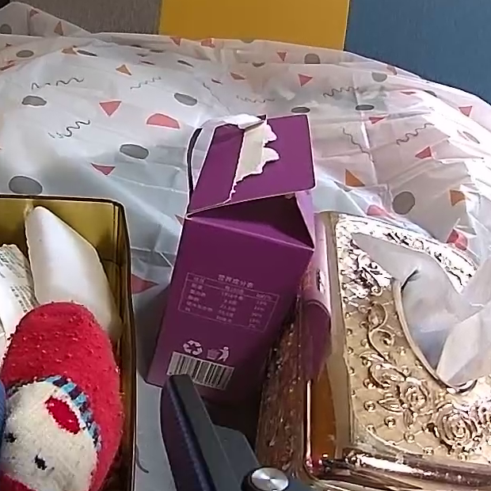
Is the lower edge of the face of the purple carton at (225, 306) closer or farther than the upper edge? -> Farther.
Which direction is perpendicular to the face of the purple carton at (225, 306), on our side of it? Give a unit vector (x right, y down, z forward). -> (-0.04, 0.55, -0.83)
